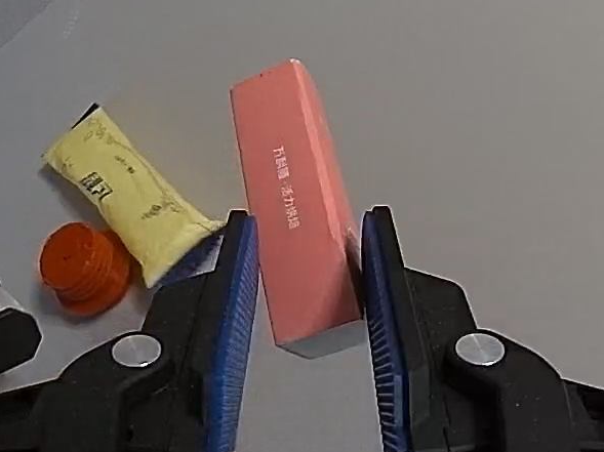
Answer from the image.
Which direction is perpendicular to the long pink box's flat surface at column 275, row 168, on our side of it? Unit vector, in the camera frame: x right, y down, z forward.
(-0.33, -0.36, -0.87)
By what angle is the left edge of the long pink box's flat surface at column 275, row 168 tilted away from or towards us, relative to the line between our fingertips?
19° away from us.
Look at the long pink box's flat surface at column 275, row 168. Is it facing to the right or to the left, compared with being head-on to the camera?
To the left.
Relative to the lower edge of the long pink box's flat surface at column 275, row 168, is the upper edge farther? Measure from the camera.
Yes.
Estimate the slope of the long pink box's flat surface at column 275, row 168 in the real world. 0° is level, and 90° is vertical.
6°.
